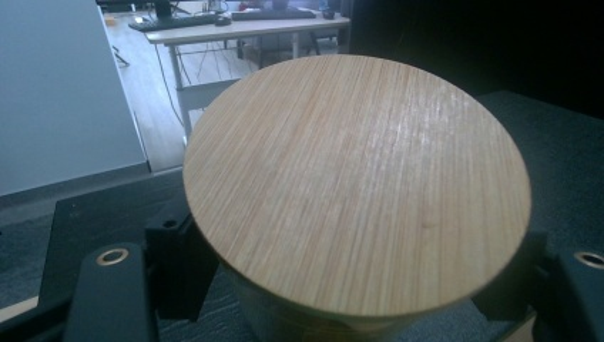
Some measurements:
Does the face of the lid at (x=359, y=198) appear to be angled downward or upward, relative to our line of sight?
Up

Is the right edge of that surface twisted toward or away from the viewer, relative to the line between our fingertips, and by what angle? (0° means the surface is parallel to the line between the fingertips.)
1° away

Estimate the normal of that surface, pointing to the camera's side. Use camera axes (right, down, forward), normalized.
[0.02, -0.65, -0.76]

